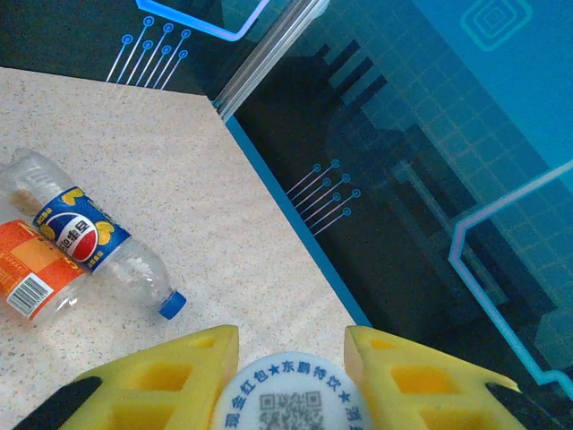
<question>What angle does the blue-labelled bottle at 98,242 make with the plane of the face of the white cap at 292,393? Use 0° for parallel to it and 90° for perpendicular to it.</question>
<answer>44 deg</answer>
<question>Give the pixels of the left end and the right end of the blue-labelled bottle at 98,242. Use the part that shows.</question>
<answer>2,159 and 178,312</answer>
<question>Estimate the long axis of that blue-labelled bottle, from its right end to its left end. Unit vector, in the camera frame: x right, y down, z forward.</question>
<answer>x=-0.68, y=-0.70, z=-0.23</answer>
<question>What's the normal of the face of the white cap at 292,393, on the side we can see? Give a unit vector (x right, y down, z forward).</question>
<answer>x=0.02, y=-0.81, z=-0.59</answer>
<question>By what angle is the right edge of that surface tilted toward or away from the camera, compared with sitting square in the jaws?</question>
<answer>2 deg away from the camera</answer>
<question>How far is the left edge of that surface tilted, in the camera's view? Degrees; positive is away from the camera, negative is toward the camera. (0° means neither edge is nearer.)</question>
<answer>-2</answer>
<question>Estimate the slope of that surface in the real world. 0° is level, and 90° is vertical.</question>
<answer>41 deg</answer>
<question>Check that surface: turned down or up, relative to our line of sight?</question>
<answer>up</answer>
